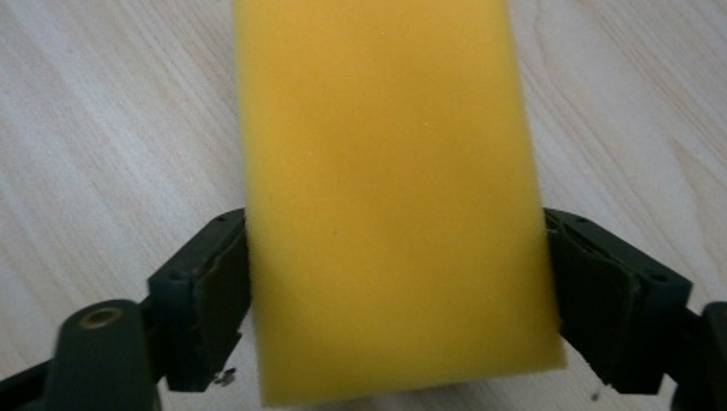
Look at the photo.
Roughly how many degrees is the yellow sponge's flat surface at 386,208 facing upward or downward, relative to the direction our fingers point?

upward by 24°

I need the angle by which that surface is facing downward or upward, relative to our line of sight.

upward by 5°

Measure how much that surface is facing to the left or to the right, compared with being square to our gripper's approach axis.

0°

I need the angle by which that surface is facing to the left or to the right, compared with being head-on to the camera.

to the right by 4°

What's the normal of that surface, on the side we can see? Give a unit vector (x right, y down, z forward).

[0.01, -0.10, -1.00]

